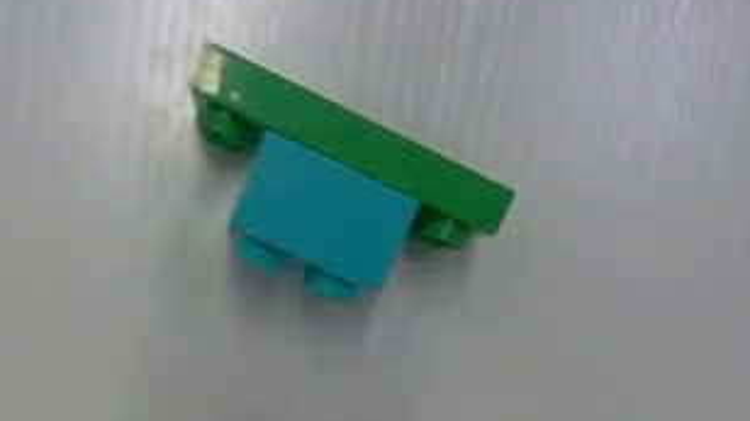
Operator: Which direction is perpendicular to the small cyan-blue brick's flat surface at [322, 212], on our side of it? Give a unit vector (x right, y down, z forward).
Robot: x=0.15, y=-0.02, z=-0.99
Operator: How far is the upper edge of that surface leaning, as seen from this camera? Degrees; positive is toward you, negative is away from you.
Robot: -1
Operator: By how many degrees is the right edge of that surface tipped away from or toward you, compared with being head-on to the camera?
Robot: 5 degrees away
